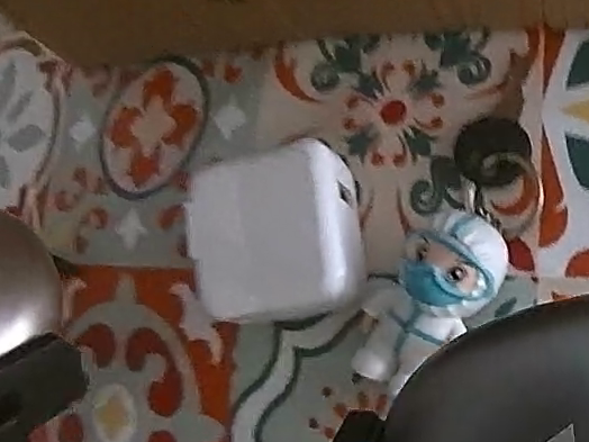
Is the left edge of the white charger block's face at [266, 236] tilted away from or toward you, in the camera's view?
Away from me.
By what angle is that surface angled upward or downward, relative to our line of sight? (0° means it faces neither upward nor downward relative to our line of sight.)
Upward by 9 degrees.
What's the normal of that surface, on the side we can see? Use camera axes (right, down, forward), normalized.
[-0.36, -0.17, -0.92]
